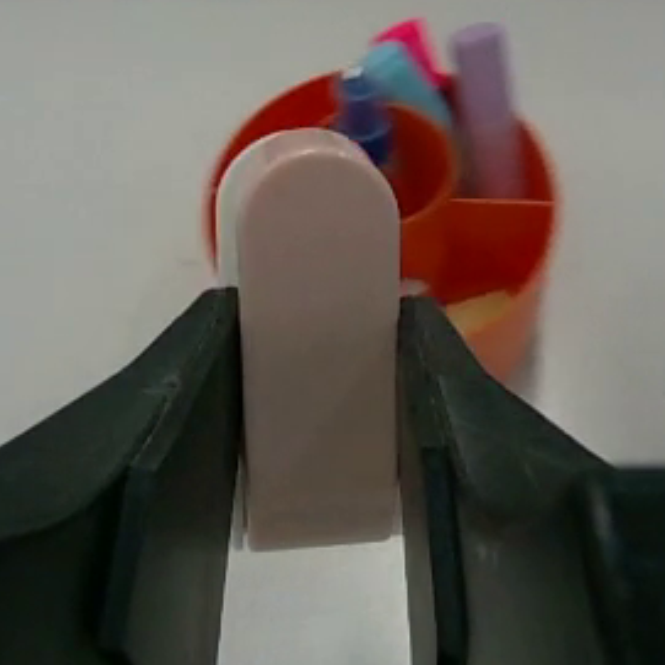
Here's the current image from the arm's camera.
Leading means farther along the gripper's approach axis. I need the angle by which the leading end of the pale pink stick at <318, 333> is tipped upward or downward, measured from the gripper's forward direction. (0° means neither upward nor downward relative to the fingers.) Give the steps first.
Ends: upper <311, 128>; lower <327, 546>
Axis, lower to upper (right, down, forward): [-0.03, -0.95, -0.31]
Fingers: [0.01, -0.85, 0.53]
Result: upward by 50°
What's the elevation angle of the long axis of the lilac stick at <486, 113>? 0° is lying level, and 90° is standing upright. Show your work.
Ends: upper <478, 24>; lower <494, 200>
Axis, lower to upper (right, down, forward): [-0.16, -0.81, -0.57]
Up: [-0.09, -0.46, -0.88]
Result: 63°
